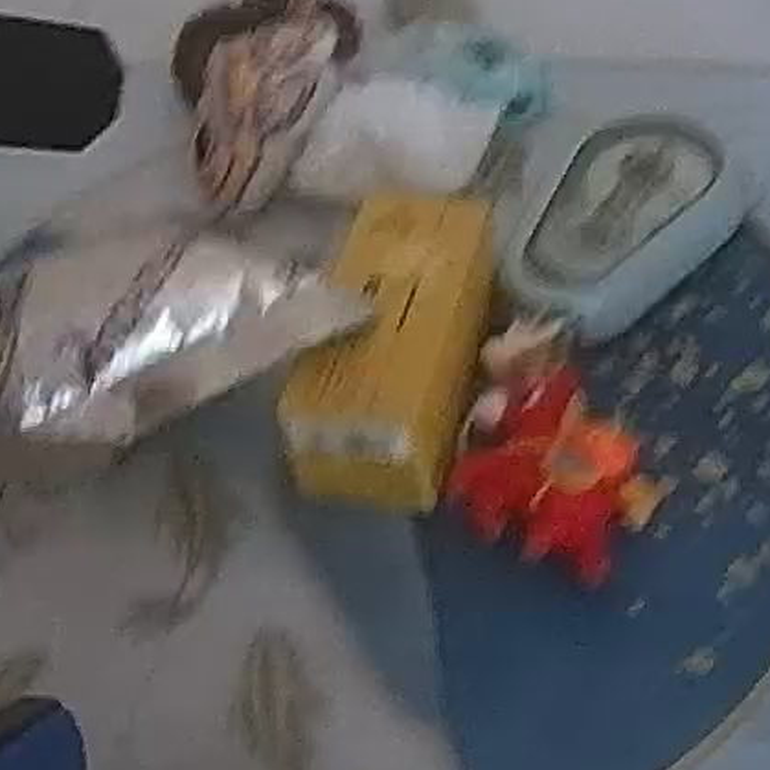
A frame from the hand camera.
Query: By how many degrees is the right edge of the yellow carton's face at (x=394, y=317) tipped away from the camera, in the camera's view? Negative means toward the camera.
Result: -9
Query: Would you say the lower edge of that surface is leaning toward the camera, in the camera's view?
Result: Yes
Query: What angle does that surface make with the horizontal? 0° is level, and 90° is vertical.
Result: 3°
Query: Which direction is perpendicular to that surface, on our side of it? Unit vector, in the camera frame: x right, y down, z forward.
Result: x=-0.12, y=-0.65, z=-0.75
